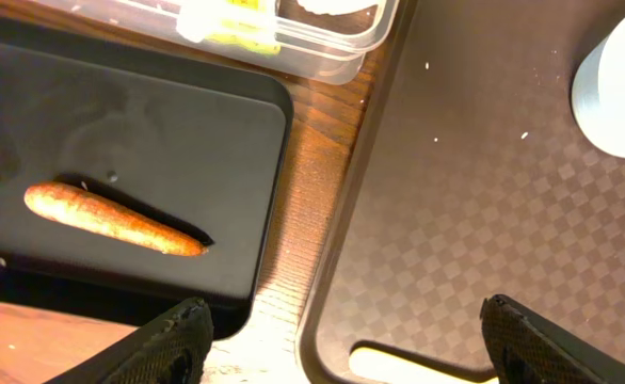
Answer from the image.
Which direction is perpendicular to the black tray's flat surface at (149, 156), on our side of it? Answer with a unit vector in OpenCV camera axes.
x=-0.04, y=-0.03, z=-1.00
